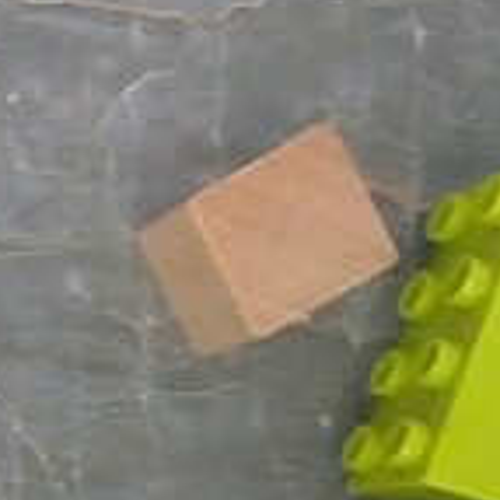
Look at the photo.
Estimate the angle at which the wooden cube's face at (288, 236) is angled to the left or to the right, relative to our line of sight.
To the right by 21 degrees
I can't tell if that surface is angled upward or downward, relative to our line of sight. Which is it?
Upward
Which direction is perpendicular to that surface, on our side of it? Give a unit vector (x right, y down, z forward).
(0.34, -0.13, -0.93)
